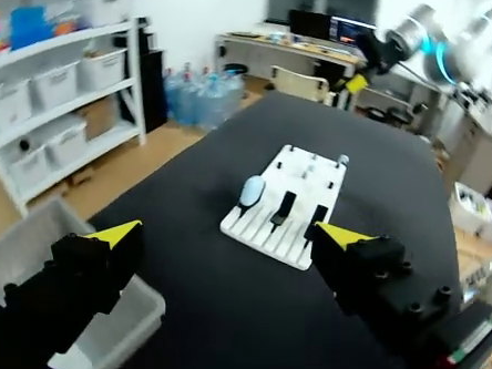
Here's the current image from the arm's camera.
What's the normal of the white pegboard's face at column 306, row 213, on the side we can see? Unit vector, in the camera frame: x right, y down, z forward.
x=0.09, y=-0.74, z=-0.67
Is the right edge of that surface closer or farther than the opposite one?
farther
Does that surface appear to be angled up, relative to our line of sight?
yep
